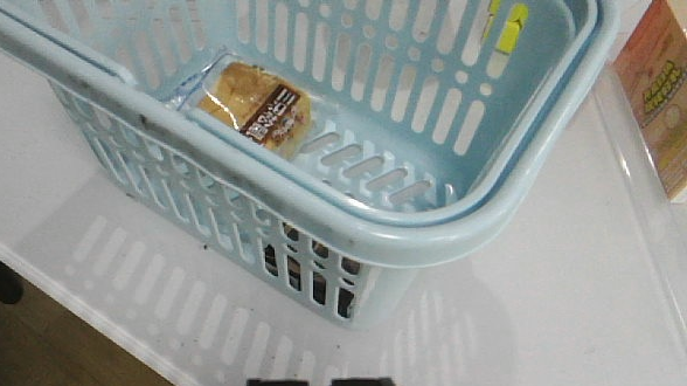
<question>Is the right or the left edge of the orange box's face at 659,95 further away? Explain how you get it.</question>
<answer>Normal (right, down, forward): (-0.99, 0.02, -0.12)
Result: the left edge</answer>
